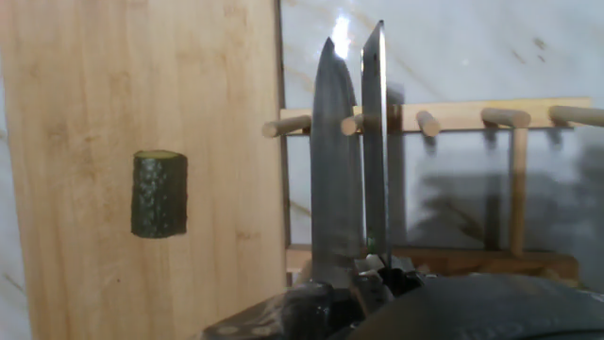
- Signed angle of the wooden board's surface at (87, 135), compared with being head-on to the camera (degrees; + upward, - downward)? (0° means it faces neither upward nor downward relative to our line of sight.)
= -4
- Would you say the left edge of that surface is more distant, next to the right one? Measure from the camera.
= yep
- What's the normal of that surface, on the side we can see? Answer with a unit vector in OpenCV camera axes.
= [-0.17, 0.13, -0.98]
